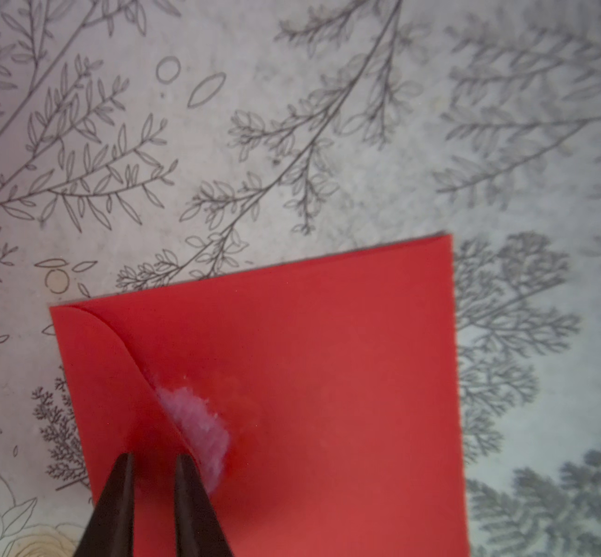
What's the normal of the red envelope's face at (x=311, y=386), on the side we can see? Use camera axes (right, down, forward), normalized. [0.32, 0.14, -0.94]
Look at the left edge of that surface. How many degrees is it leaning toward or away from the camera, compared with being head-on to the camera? Toward by 21 degrees
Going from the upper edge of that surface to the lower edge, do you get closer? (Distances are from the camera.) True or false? False
